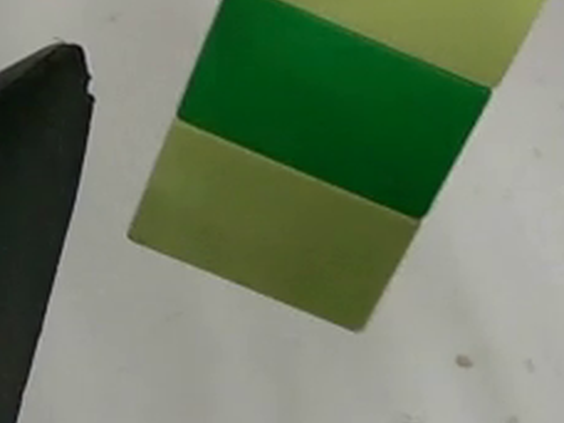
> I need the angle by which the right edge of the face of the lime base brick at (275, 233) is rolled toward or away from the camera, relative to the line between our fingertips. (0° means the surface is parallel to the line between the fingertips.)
5° toward
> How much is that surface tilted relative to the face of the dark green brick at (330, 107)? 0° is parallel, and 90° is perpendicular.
1°
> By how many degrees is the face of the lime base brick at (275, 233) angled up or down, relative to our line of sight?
37° down
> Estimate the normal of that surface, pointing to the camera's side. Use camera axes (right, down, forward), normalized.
x=-0.17, y=0.57, z=-0.80
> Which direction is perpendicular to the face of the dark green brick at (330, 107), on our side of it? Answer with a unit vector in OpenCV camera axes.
x=-0.19, y=0.55, z=-0.81
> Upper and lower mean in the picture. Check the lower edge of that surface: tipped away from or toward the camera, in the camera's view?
away
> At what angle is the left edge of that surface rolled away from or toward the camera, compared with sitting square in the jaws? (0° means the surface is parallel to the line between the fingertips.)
6° away
